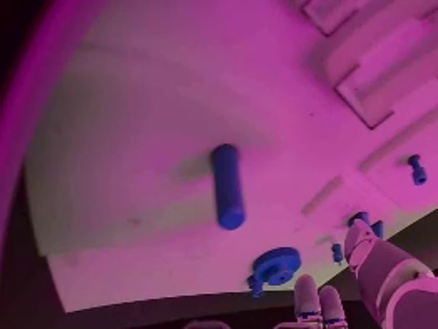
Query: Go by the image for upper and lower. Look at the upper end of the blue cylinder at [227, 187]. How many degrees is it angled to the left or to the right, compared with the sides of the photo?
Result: 6 degrees left
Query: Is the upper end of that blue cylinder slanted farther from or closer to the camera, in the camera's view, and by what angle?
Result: 41 degrees farther
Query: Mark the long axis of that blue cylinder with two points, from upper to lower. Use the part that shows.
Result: [223, 144] and [233, 229]
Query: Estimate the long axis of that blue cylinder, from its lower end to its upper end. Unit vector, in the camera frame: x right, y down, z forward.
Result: (-0.10, -0.71, 0.70)
